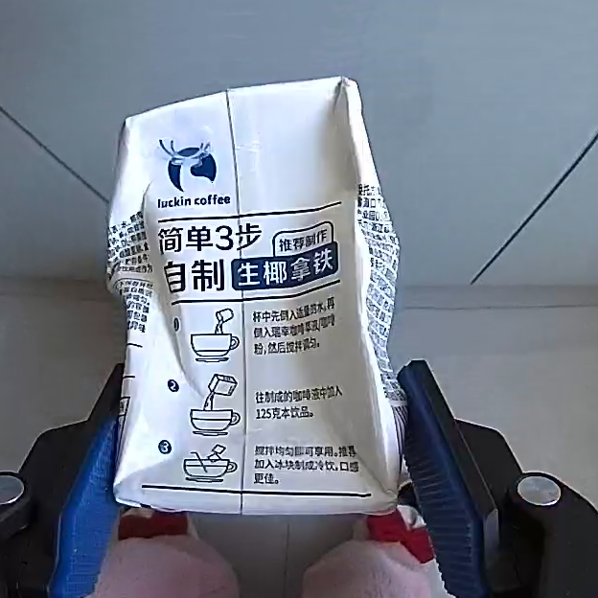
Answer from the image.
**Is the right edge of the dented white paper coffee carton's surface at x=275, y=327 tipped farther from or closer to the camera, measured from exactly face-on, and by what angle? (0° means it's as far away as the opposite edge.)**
5° closer

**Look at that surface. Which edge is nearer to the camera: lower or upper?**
lower

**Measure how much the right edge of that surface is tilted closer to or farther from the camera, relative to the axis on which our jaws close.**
6° closer

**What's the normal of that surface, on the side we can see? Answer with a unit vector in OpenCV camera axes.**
x=-0.05, y=-0.23, z=-0.97

